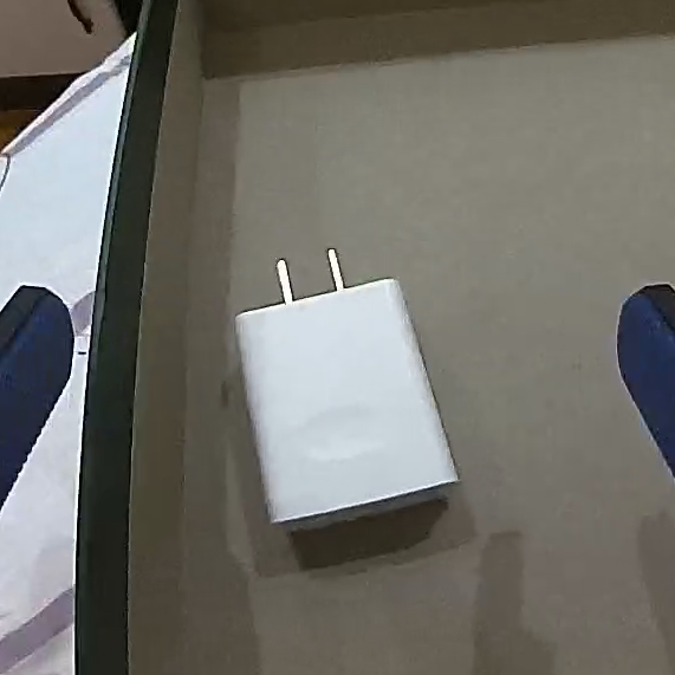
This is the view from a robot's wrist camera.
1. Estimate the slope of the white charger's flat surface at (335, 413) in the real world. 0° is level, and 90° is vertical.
1 degree
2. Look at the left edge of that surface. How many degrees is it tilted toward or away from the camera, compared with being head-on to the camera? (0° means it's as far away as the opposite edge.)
away by 5 degrees
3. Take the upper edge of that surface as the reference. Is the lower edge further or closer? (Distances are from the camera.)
closer
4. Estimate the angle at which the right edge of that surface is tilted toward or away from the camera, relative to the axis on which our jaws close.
toward by 5 degrees
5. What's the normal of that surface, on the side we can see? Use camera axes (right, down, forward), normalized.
x=-0.07, y=-0.35, z=-0.93
